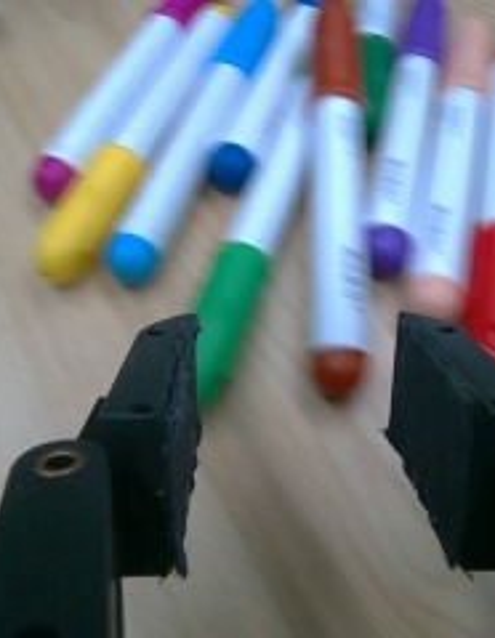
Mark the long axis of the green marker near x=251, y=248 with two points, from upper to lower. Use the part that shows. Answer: x=314, y=81 and x=193, y=405
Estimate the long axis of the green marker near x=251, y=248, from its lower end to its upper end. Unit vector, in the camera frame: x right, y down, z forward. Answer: x=0.29, y=-0.82, z=0.49
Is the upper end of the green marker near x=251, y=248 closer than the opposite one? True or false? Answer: false
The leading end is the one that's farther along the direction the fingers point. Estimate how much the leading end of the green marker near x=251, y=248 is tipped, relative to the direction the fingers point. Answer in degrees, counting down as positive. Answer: -41
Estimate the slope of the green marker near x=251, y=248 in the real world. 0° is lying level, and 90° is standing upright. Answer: 1 degree
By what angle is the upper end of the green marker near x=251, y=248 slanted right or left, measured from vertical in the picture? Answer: 20 degrees right
